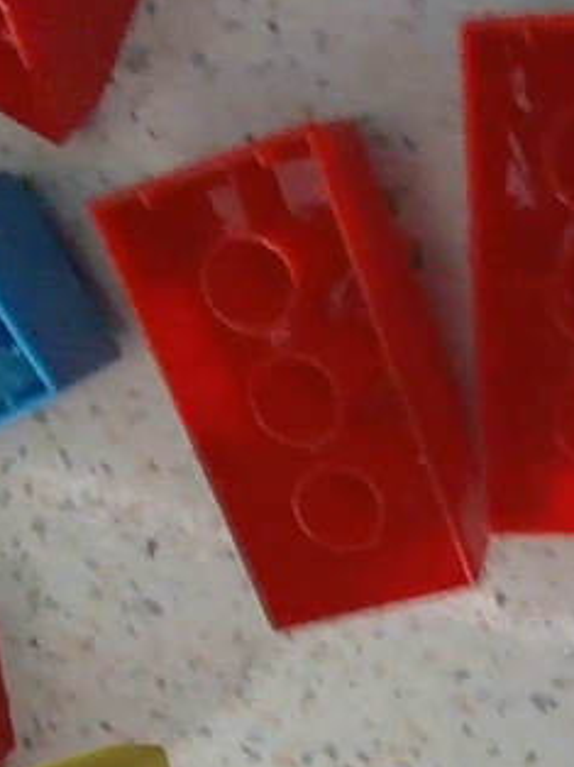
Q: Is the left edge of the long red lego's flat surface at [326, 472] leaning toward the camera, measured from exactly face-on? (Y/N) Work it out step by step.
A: Normal (right, down, forward): [-0.24, 0.20, -0.95]
Result: N
